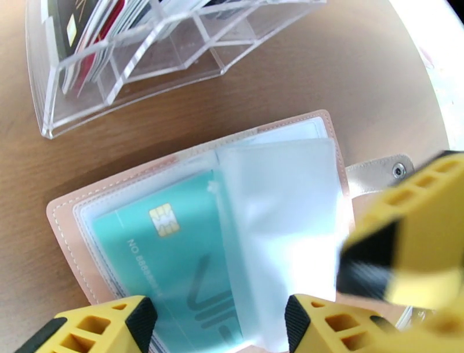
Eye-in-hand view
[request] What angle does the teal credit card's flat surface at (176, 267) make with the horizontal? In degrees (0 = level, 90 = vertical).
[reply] 5°
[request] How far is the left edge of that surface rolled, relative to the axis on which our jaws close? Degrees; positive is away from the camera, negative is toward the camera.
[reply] -20
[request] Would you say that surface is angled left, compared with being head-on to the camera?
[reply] no
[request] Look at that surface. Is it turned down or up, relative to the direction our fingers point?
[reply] up
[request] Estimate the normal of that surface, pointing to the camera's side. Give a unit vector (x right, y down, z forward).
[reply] x=0.39, y=0.00, z=-0.92
